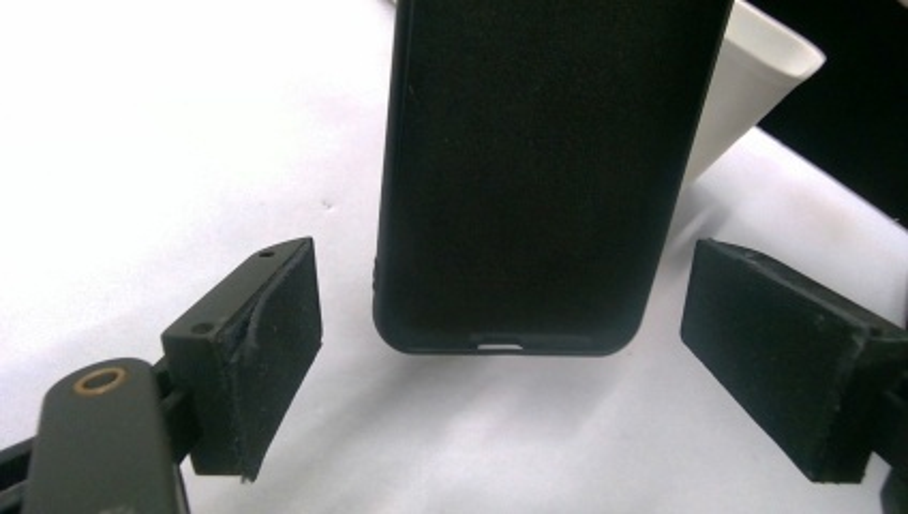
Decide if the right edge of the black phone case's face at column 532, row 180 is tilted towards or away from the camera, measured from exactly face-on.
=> away
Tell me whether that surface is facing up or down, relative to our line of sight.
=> down
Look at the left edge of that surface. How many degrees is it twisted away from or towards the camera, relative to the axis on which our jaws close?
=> 8° towards
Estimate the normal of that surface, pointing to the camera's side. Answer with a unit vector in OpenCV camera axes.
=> x=0.13, y=0.30, z=-0.95
